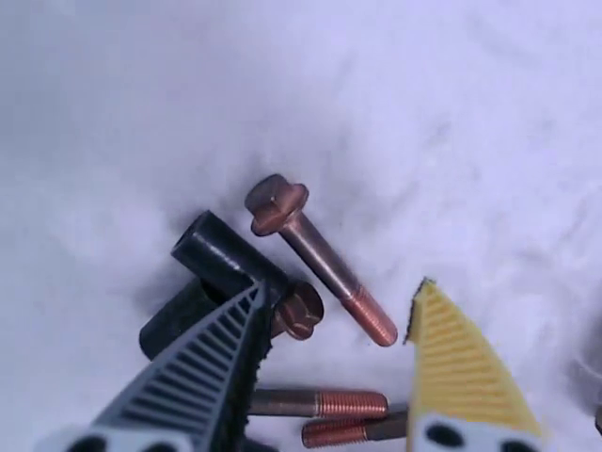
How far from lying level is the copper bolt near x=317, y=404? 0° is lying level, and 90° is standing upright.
1°
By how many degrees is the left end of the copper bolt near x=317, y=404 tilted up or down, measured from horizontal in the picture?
2° up
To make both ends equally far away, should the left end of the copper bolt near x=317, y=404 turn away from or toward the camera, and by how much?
turn it 6° away from the camera
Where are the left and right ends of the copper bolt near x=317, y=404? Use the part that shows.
x=249, y=401 and x=387, y=407
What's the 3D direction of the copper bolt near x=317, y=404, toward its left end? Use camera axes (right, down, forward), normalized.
x=-1.00, y=-0.05, z=-0.04
